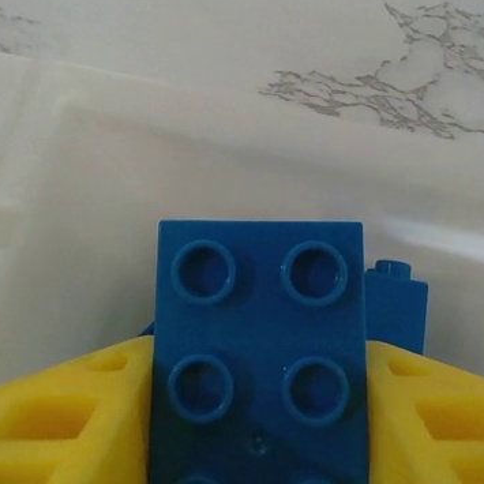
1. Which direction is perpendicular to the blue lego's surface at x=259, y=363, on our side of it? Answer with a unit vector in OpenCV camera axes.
x=-0.08, y=-0.04, z=-1.00
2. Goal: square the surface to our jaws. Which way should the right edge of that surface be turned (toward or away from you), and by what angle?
turn it away from me by 2 degrees
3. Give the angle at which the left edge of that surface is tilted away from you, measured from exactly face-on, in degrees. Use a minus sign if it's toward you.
3
